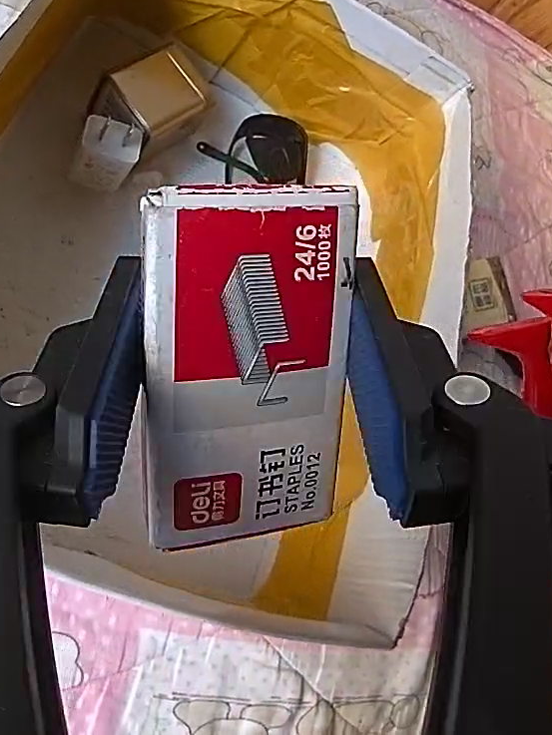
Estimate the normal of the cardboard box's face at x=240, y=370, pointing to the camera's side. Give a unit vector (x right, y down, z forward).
[0.35, 0.35, -0.87]
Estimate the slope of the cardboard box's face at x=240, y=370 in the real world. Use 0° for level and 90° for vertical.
31 degrees
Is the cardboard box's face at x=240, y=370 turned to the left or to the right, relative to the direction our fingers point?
right
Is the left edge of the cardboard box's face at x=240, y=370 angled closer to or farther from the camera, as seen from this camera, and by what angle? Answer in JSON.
{"direction": "closer", "degrees": 19}
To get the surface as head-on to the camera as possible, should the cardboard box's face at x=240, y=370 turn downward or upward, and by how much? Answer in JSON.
{"turn": "up", "degrees": 22}
